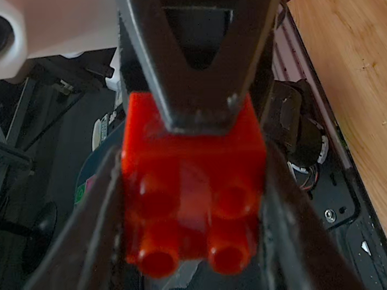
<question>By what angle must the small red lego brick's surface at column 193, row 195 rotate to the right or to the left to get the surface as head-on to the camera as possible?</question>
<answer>turn it to the left by 6°</answer>
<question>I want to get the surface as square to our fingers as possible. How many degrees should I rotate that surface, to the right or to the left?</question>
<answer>turn it to the left by 5°</answer>
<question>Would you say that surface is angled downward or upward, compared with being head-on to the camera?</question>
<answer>downward</answer>
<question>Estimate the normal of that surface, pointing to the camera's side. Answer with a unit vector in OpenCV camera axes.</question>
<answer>(0.08, 0.48, -0.87)</answer>
